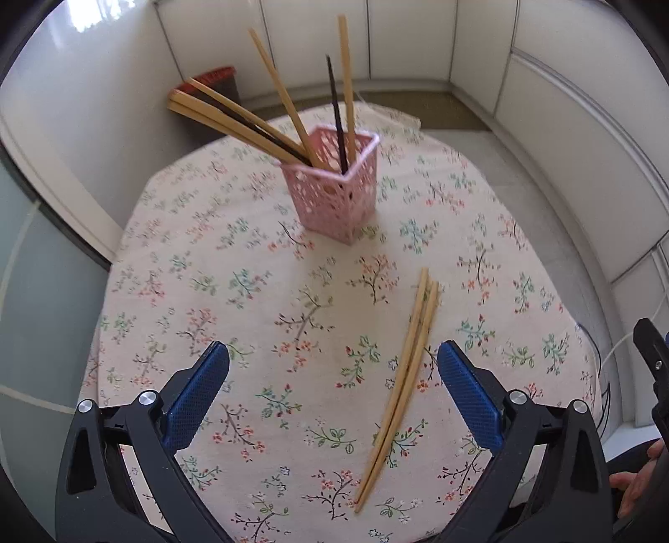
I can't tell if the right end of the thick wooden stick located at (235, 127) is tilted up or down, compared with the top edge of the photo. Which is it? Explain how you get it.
Ends: right (299, 167); left (171, 92)
Result: Down.

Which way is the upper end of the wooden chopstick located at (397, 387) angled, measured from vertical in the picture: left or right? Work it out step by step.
Ends: upper (425, 267); lower (355, 501)
Result: Right.

